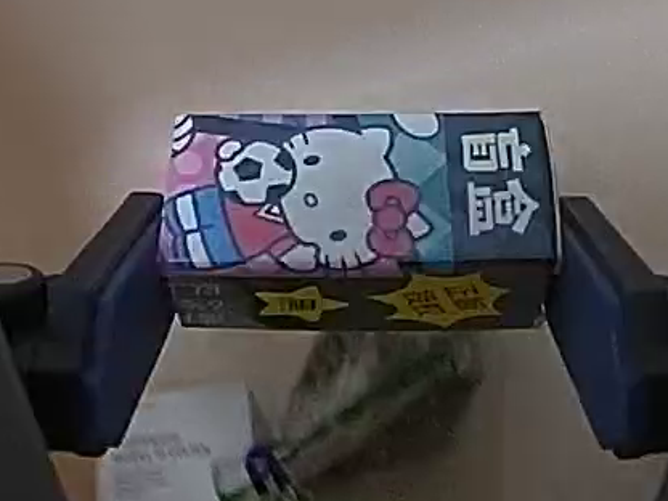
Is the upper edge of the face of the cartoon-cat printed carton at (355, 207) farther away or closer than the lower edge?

Farther away.

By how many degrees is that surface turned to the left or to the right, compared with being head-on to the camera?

0°.

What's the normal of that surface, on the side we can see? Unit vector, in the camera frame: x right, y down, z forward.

x=-0.02, y=-0.47, z=-0.88

